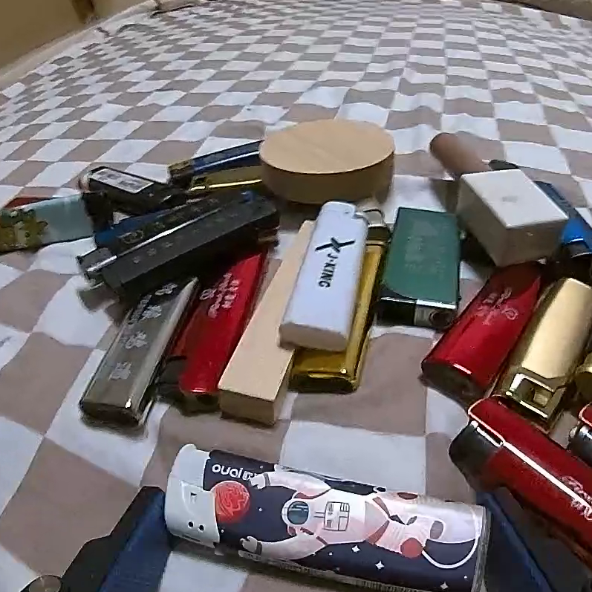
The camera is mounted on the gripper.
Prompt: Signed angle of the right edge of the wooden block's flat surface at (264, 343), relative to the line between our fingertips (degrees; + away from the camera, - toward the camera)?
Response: 3

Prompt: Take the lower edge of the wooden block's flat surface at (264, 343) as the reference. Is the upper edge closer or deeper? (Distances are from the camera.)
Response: deeper

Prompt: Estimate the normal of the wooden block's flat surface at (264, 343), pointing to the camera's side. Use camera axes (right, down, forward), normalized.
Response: x=0.01, y=-0.77, z=-0.64

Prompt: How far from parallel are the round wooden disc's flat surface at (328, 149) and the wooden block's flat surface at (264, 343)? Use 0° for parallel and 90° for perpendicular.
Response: 8 degrees

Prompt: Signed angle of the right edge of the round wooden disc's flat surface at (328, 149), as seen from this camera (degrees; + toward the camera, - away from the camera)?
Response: 7

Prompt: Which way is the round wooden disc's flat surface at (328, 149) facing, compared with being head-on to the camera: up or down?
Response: up

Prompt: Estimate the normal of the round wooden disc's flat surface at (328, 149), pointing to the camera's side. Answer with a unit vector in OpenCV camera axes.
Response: x=-0.11, y=-0.71, z=-0.69

